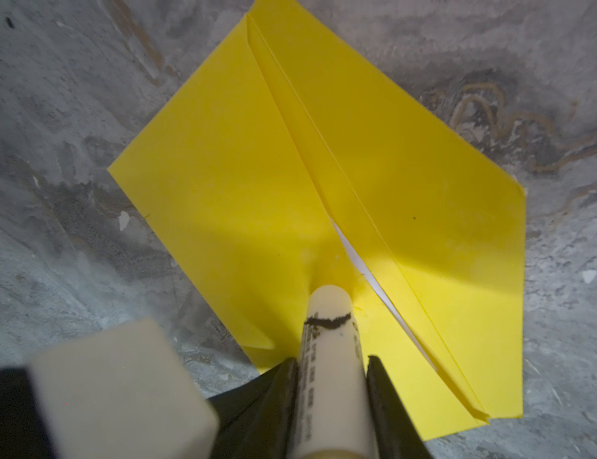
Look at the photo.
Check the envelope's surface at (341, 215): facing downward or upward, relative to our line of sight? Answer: down
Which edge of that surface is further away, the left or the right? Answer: left
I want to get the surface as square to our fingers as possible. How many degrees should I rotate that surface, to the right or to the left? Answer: turn it 12 degrees right
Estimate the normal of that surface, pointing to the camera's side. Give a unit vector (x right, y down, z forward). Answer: x=-0.30, y=0.31, z=-0.90
